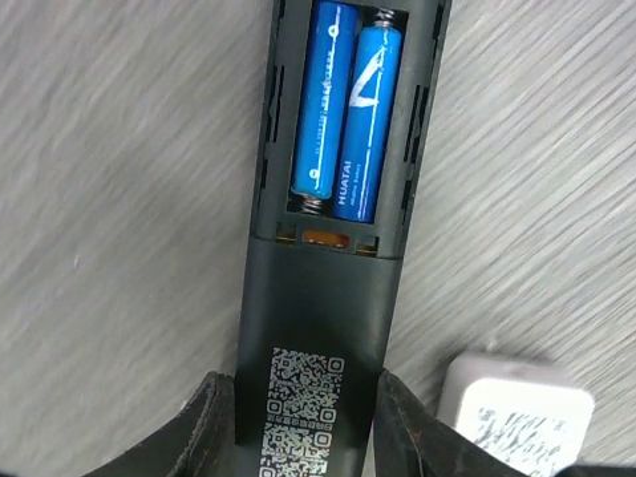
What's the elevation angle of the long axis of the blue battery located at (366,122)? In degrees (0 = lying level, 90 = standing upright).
1°
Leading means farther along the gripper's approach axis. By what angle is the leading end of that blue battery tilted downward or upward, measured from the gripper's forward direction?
Up by 57°
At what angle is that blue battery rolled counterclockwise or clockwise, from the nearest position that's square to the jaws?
CW by 9°
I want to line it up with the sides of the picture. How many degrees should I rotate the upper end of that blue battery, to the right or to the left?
Turn it left by 9°
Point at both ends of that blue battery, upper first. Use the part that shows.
(384,10) and (351,220)
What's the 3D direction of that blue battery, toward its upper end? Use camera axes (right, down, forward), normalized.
x=0.14, y=-0.98, z=-0.14
